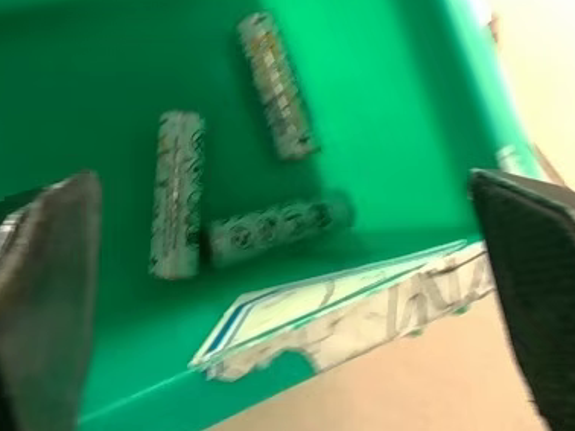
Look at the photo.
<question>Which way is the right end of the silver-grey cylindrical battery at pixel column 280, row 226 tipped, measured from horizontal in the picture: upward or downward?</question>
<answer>up</answer>
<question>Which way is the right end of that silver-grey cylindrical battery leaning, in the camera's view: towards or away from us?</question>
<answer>away</answer>
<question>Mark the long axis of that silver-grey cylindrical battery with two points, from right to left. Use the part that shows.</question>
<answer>column 353, row 206 and column 207, row 246</answer>
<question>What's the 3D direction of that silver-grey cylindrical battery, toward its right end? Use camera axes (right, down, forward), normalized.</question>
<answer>x=0.84, y=-0.23, z=0.49</answer>
